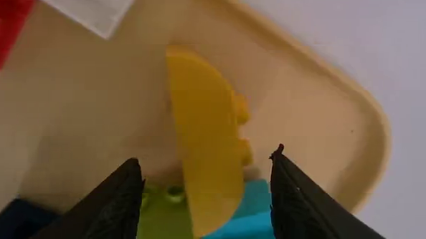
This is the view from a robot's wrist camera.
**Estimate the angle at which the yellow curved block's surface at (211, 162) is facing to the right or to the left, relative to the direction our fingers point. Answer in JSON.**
{"direction": "right", "degrees": 8}

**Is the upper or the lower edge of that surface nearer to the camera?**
the upper edge

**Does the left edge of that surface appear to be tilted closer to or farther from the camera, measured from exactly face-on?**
closer

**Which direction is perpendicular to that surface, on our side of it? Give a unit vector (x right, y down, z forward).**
(0.15, 0.31, -0.94)

